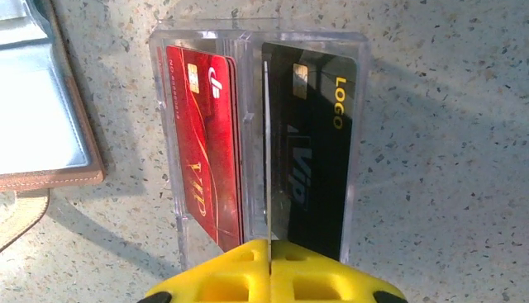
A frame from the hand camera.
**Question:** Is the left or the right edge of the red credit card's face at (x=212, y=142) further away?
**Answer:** The left edge

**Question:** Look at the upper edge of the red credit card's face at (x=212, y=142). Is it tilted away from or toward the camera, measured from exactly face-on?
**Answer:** Toward the camera

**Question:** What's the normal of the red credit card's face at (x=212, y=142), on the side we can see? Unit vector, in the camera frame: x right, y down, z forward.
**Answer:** [-0.81, 0.26, -0.53]

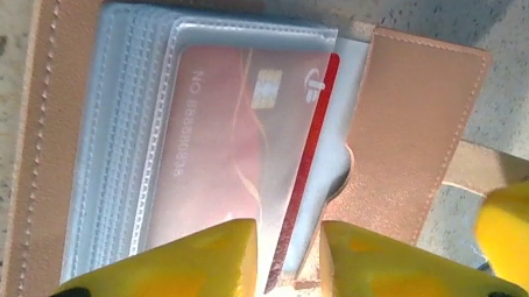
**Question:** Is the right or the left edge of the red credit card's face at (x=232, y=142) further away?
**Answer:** The right edge

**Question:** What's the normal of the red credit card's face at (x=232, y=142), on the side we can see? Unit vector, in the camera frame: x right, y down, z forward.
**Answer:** [0.62, 0.45, -0.65]

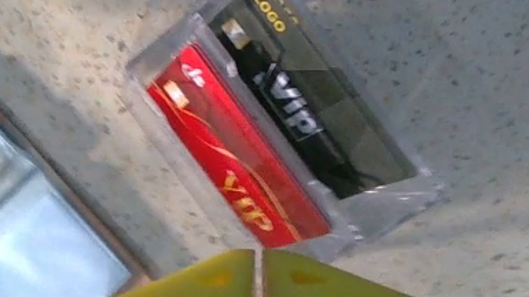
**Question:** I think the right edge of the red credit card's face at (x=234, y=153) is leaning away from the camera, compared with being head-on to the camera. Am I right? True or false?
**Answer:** False

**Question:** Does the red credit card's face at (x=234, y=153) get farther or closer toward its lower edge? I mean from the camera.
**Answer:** Farther

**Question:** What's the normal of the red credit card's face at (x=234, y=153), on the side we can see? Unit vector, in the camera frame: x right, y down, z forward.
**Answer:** [-0.60, 0.53, -0.60]

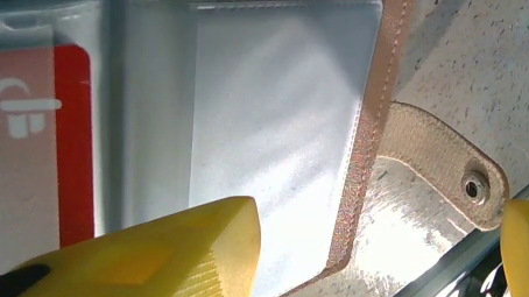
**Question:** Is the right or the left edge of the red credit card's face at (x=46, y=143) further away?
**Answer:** The right edge

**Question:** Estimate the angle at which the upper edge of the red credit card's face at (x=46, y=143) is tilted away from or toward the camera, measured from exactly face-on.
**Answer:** Toward the camera by 32 degrees

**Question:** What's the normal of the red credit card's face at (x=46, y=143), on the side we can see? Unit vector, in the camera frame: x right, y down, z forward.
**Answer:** [0.60, 0.50, -0.62]

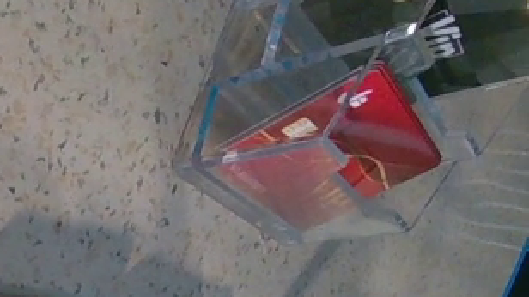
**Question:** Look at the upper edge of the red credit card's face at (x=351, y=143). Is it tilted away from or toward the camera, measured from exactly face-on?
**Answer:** Toward the camera

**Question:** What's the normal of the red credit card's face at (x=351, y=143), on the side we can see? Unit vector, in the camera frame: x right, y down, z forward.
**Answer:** [0.39, 0.77, -0.50]

